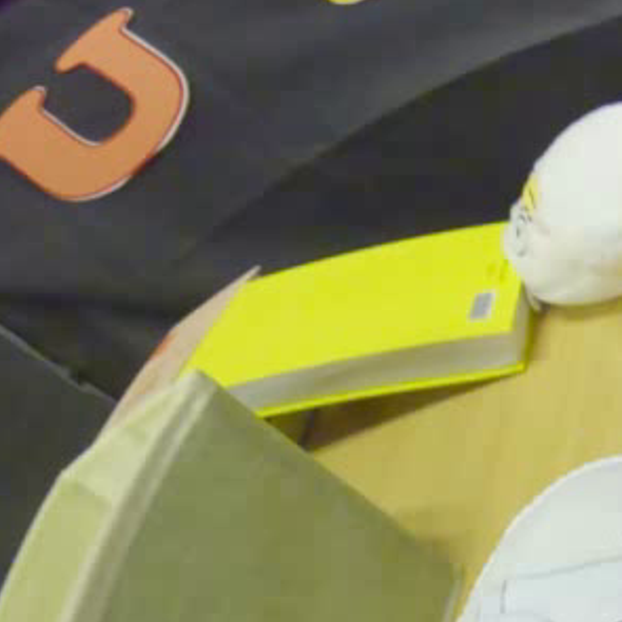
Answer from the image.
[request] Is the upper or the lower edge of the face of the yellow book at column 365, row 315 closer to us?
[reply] Lower
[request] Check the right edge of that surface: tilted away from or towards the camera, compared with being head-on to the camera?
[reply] Towards
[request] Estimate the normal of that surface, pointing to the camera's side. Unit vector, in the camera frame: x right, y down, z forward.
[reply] x=-0.47, y=-0.76, z=-0.44
